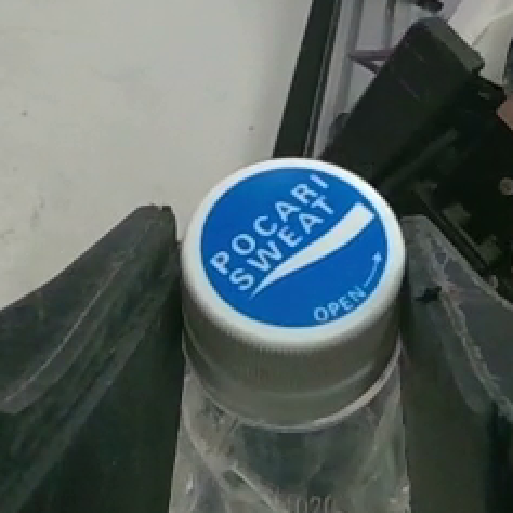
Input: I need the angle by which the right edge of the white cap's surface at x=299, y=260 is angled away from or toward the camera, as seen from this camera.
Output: 3 deg away.
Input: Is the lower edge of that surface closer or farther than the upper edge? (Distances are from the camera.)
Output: Closer.
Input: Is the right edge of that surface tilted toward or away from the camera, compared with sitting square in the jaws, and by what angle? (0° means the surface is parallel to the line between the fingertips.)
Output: 3 deg away.
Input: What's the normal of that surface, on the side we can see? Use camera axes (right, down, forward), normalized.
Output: (0.00, -0.53, -0.85)
